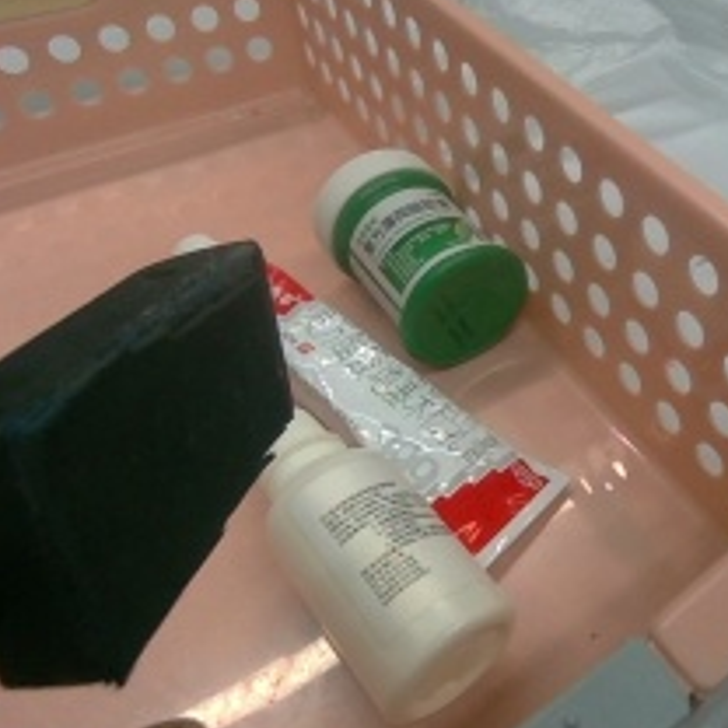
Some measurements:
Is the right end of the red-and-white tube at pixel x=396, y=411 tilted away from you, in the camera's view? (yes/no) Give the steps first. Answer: Ends: right x=531, y=531; left x=254, y=283
Axis, left to right (right, down, forward): x=0.64, y=0.59, z=-0.49
Result: no
